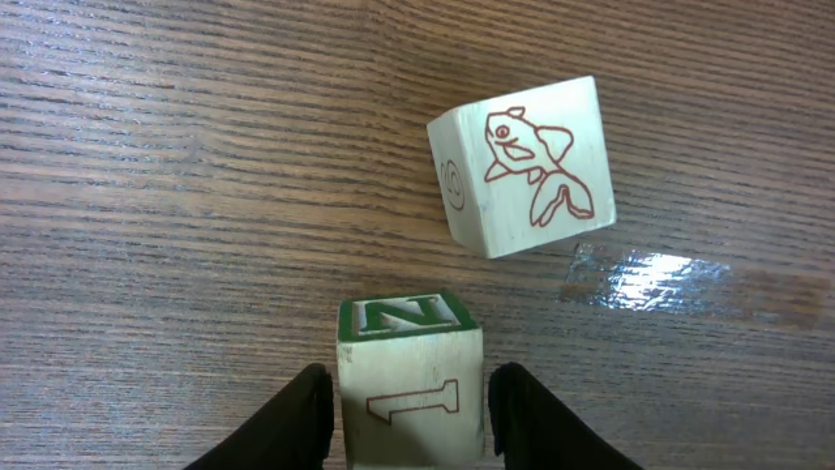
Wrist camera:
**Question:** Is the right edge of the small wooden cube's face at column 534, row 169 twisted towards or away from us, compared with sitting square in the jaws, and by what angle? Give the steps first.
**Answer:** Normal (right, down, forward): x=0.15, y=0.12, z=-0.98
Line between the fingertips: x=1.00, y=0.01, z=0.00
Result: 9 deg away from us

